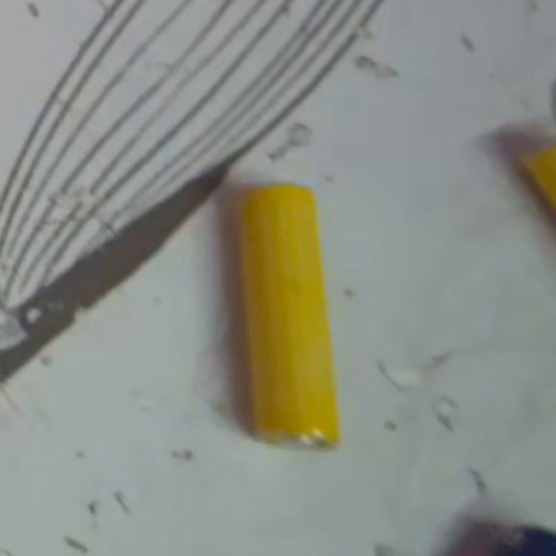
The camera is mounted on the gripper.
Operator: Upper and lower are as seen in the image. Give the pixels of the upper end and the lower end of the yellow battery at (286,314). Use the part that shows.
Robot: (275,185) and (298,447)
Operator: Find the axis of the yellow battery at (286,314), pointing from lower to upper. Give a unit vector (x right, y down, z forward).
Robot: x=-0.03, y=-0.94, z=0.33
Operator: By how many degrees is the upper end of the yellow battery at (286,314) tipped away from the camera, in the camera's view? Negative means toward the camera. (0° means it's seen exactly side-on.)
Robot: 18
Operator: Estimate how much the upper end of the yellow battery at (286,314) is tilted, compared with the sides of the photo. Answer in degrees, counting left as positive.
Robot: 5
